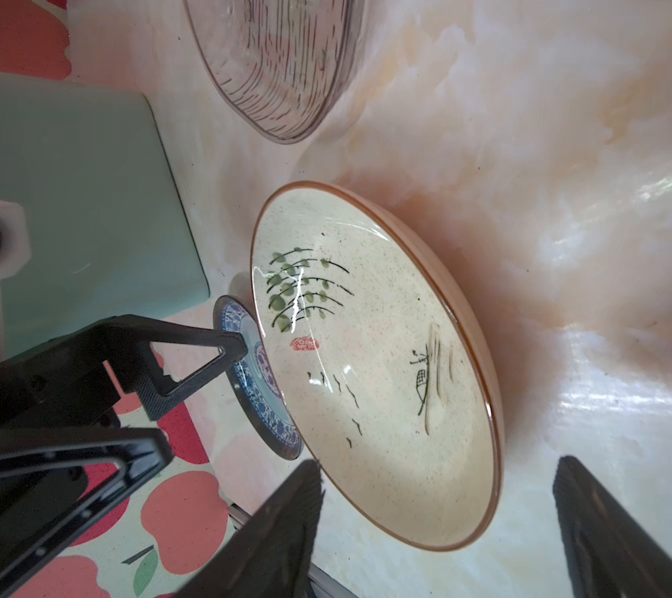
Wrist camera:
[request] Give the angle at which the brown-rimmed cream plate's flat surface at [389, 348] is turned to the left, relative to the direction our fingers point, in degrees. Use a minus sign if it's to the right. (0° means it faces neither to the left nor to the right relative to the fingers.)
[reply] 37
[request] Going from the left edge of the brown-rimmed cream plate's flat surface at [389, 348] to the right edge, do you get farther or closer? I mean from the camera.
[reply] closer
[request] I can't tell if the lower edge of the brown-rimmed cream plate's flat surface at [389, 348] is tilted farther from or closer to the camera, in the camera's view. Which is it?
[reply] farther from the camera
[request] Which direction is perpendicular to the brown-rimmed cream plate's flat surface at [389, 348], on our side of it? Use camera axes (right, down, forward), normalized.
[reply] [-0.78, 0.33, -0.53]
